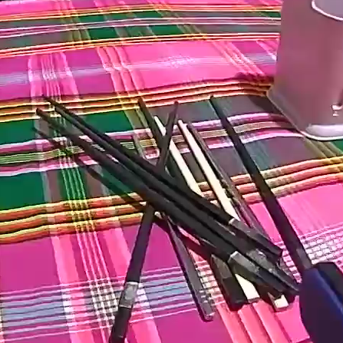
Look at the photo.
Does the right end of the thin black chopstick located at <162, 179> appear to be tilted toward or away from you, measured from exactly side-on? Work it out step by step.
Ends: right <277, 256>; left <47, 102>
Axis, left to right (right, down, forward): [0.74, 0.47, -0.48]
Result: Toward
